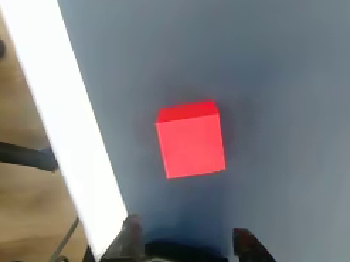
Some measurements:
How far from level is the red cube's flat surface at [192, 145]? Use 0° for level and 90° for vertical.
2 degrees.
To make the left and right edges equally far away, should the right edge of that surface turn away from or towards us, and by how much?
0 degrees.
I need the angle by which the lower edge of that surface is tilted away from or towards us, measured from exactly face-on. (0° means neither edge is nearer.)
10 degrees away from us.
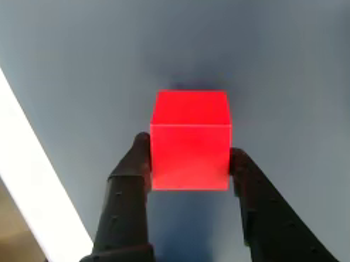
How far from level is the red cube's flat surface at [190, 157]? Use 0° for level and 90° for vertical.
8 degrees.
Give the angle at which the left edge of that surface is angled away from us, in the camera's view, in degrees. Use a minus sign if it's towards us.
2
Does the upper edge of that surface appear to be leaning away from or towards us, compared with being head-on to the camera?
Towards us.
